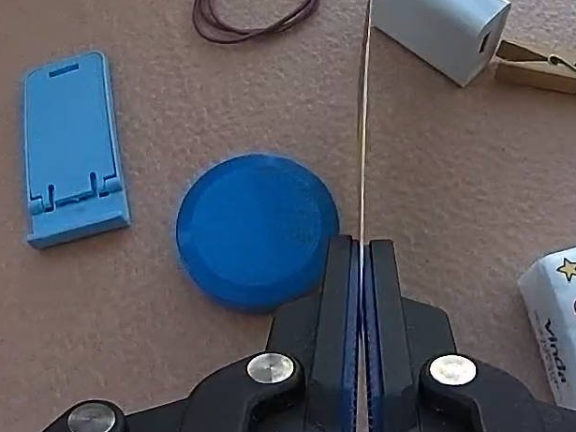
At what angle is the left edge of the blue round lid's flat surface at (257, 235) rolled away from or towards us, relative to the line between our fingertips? towards by 2°
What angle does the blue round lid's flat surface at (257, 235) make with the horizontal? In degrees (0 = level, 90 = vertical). 1°
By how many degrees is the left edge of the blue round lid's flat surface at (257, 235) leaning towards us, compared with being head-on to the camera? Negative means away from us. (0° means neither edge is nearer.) -7
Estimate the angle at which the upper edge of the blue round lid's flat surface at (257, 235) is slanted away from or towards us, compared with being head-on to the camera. away by 21°
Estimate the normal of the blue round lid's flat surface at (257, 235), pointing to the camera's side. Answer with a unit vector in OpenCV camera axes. [-0.06, -0.39, -0.92]
